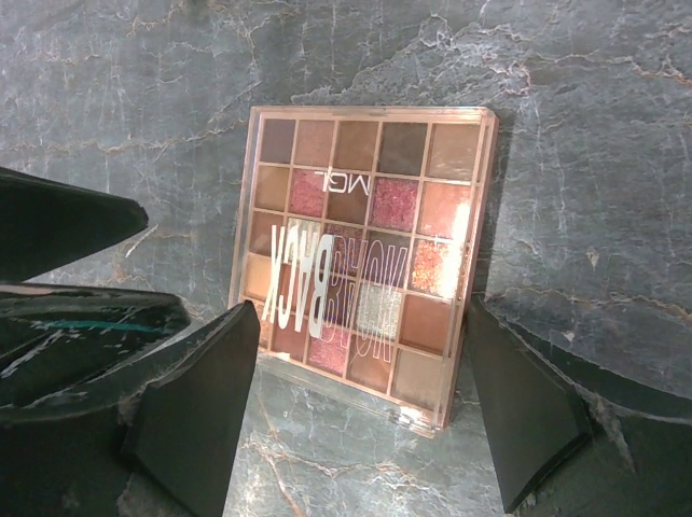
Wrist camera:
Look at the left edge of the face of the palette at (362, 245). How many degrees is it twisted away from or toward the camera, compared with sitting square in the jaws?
32° away.
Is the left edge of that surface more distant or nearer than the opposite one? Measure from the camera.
More distant.
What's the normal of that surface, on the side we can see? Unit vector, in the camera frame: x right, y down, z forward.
[-0.56, 0.00, -0.83]
